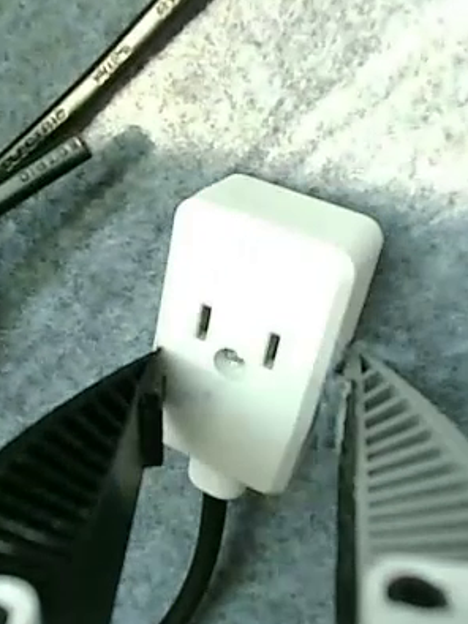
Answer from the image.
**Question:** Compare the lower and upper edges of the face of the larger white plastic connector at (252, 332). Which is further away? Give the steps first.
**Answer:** Normal (right, down, forward): x=-0.32, y=0.42, z=-0.85
Result: Lower.

